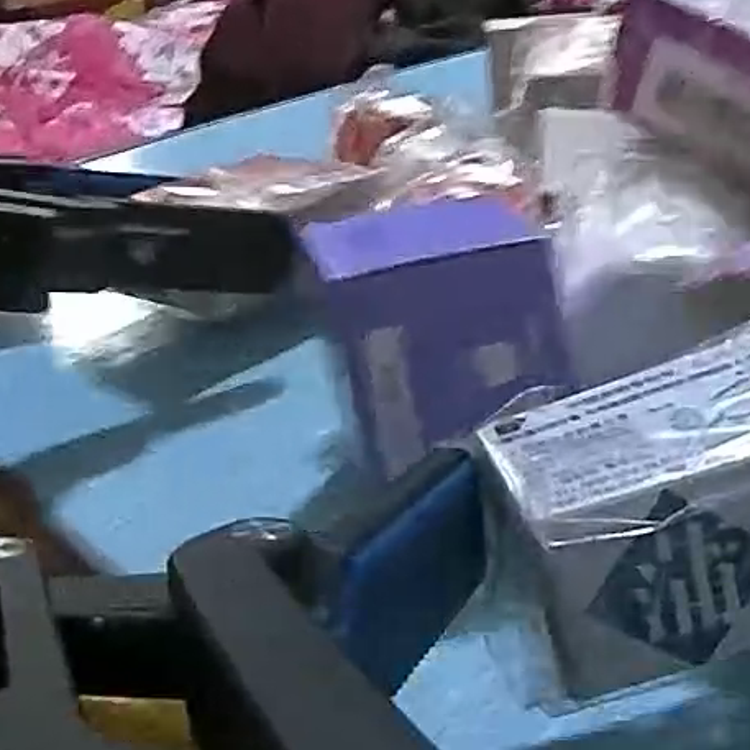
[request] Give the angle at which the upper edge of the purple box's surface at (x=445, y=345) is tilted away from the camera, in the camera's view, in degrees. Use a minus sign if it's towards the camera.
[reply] -18
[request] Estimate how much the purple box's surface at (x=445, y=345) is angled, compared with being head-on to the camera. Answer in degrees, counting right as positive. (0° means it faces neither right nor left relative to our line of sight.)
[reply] 11
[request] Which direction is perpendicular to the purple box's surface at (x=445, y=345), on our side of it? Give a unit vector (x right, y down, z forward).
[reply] [0.12, 0.33, -0.94]
